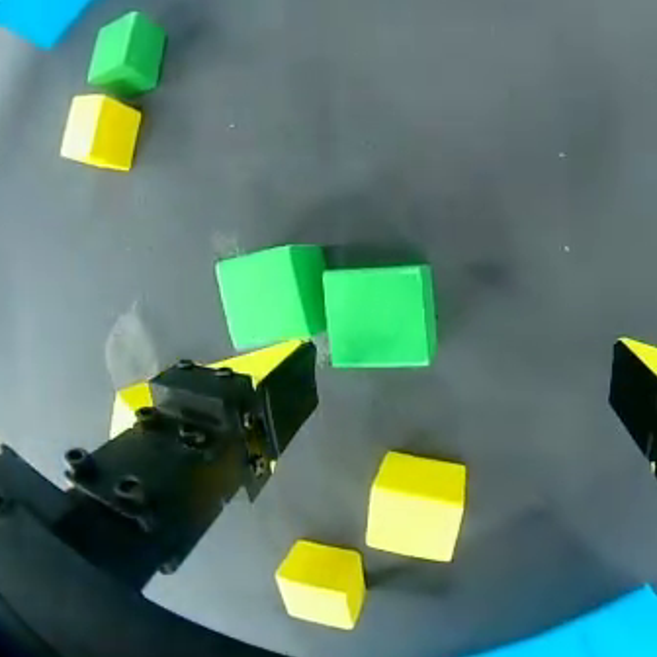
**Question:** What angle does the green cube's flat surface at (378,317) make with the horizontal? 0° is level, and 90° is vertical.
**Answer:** 2 degrees

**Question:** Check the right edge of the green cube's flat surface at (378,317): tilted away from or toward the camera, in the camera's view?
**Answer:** toward the camera

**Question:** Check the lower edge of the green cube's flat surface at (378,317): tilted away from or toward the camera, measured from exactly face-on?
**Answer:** away from the camera

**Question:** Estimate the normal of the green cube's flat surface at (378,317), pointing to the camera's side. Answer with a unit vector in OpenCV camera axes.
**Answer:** (-0.35, 0.19, -0.91)

